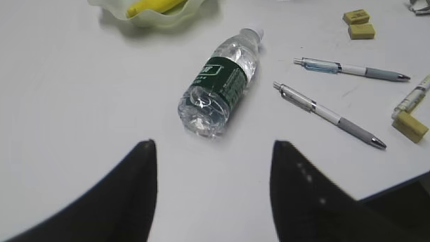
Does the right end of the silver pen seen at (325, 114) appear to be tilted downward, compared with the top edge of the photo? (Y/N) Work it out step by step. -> Ends: right (386, 147); left (272, 85)
Result: Y
